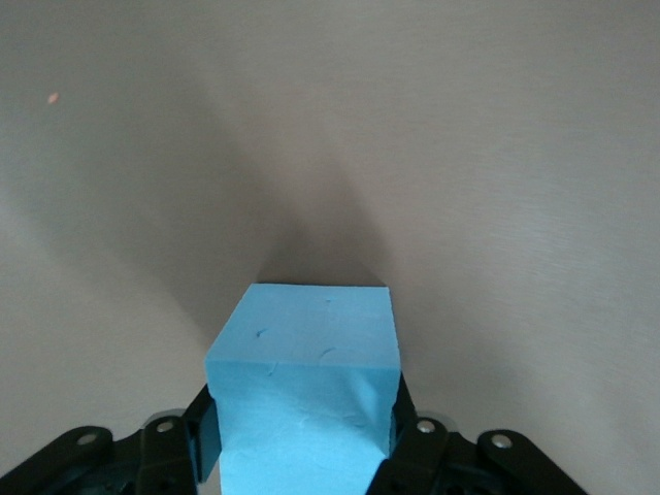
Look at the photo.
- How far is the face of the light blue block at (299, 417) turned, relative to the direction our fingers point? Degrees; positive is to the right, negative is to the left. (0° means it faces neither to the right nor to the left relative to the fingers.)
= -3
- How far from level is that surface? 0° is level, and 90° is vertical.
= 2 degrees.
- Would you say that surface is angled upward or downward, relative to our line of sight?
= Downward.
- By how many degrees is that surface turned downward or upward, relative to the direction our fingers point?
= 14 degrees downward.
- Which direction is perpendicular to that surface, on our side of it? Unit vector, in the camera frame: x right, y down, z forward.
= [-0.06, 0.31, -0.95]
